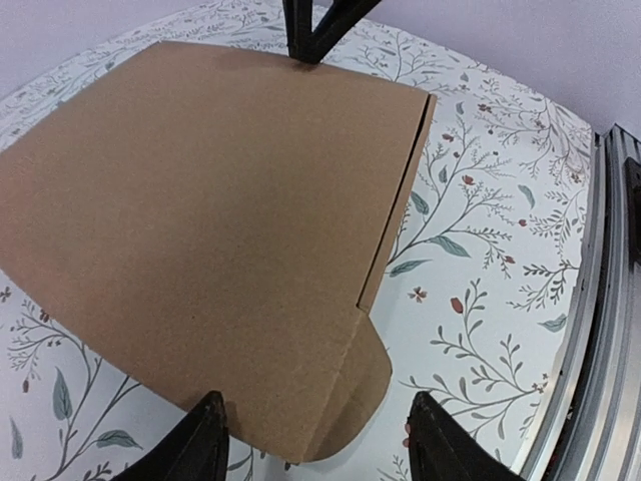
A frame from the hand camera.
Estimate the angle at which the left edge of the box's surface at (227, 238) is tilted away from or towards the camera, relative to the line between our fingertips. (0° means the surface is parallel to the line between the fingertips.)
Towards the camera by 3°.
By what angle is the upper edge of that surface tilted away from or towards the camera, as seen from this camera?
Away from the camera by 36°.
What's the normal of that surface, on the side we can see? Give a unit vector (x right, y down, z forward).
x=0.06, y=-0.58, z=-0.81
